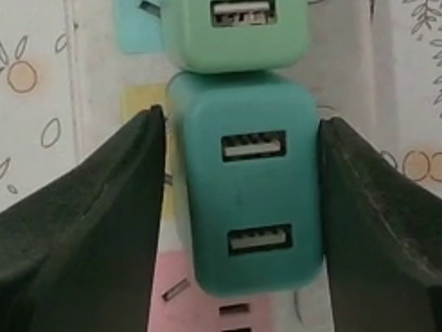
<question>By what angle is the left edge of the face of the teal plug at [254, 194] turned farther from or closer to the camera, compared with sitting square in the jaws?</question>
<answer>Closer to the camera by 11°</answer>
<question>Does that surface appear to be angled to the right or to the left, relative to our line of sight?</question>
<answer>To the right</answer>
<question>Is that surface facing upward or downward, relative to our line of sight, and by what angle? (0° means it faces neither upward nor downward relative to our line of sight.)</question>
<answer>Downward by 13°</answer>
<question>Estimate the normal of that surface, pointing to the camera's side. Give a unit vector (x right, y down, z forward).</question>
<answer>[0.15, 0.19, -0.97]</answer>
